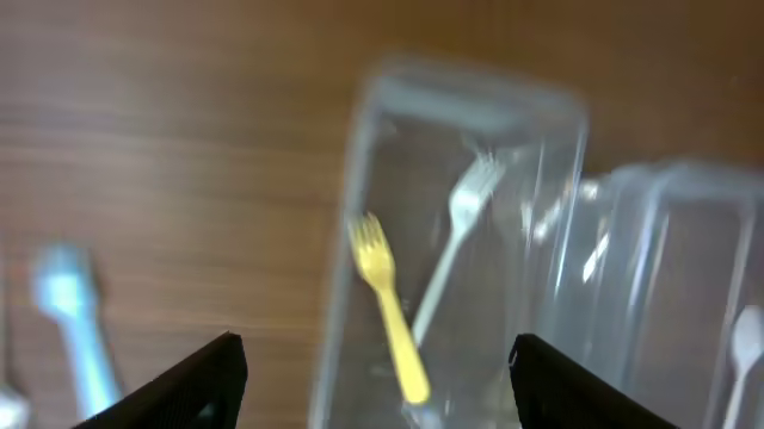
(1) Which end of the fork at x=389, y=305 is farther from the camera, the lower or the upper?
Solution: Lower
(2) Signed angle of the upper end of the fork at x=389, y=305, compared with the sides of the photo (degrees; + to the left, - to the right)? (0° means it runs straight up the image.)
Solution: 17
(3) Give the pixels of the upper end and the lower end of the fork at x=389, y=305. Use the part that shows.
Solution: x=361, y=217 and x=420, y=403
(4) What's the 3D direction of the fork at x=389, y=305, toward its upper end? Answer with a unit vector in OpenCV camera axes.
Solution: x=-0.29, y=-0.95, z=-0.08
